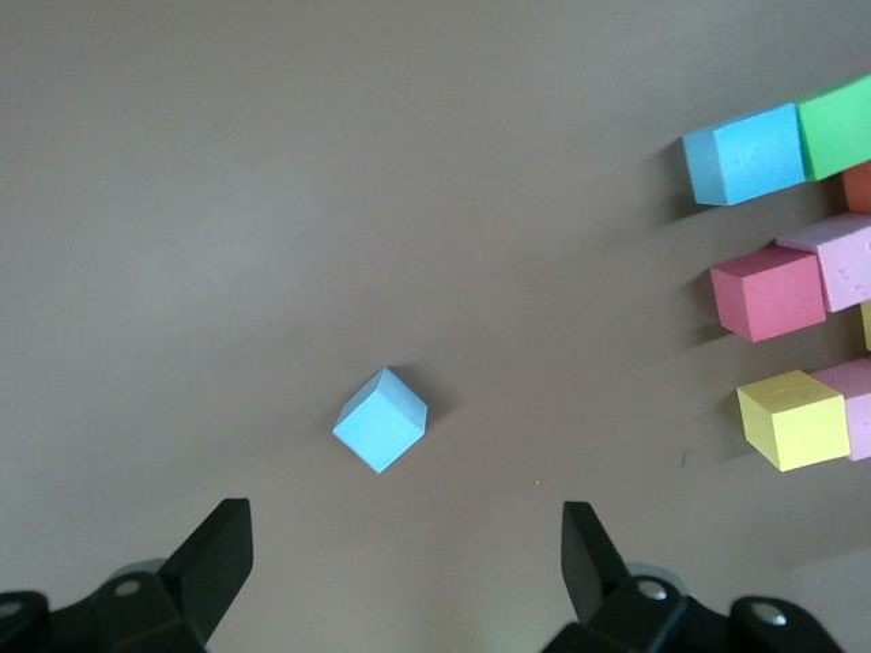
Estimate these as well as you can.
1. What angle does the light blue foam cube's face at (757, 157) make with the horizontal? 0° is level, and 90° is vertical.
1°
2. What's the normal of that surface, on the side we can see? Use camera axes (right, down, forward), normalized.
x=-0.03, y=0.28, z=-0.96
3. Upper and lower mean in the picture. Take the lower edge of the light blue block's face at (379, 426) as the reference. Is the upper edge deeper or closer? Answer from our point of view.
closer
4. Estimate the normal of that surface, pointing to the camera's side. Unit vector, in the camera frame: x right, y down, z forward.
x=-0.04, y=0.27, z=-0.96
